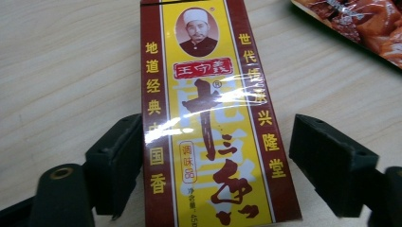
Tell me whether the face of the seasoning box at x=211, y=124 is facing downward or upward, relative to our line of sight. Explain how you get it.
Normal (right, down, forward): [0.00, -0.36, -0.93]
Result: Up.

